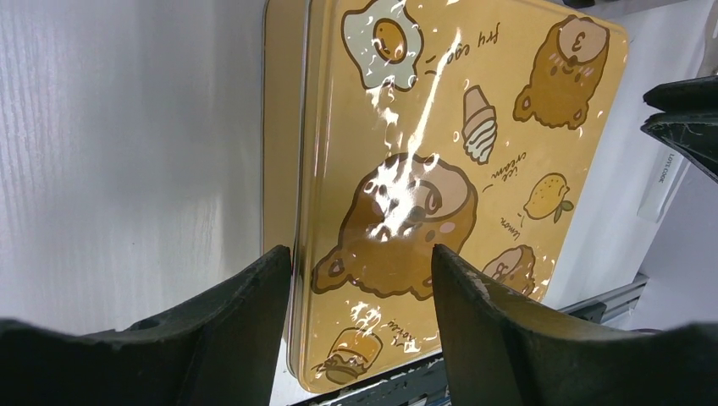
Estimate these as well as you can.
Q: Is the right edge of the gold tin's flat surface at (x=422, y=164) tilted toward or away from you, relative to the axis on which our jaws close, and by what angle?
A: 30° away from me.
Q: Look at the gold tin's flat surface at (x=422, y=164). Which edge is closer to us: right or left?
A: The left edge.
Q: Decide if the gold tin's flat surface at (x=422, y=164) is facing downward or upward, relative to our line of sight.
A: Downward.
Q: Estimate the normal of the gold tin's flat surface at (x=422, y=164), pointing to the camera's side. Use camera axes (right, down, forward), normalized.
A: [0.50, 0.38, -0.78]
